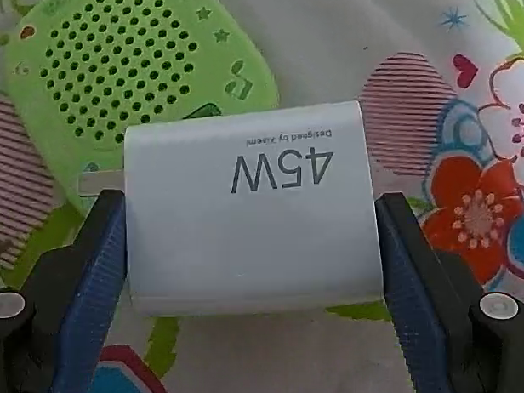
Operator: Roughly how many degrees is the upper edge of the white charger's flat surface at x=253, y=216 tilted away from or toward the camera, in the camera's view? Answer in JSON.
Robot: {"direction": "away", "degrees": 5}
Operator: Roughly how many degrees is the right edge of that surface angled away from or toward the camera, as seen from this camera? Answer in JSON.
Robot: {"direction": "toward", "degrees": 6}
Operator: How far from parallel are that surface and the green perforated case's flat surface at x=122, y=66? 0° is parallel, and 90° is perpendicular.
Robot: 2°
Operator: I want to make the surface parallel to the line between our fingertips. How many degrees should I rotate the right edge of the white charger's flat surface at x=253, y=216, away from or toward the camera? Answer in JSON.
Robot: {"turn": "away", "degrees": 6}
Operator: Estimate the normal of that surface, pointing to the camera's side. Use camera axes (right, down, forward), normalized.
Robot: (-0.09, -0.12, -0.99)
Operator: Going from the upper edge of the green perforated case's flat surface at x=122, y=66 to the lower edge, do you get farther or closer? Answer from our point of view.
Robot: closer
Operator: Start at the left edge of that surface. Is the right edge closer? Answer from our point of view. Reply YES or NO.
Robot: YES
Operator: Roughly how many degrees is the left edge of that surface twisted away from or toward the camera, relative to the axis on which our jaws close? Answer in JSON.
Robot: {"direction": "away", "degrees": 5}
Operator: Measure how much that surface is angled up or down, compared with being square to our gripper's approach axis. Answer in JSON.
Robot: {"direction": "up", "degrees": 33}
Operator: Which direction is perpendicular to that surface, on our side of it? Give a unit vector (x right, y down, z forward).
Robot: (-0.07, -0.08, -0.99)
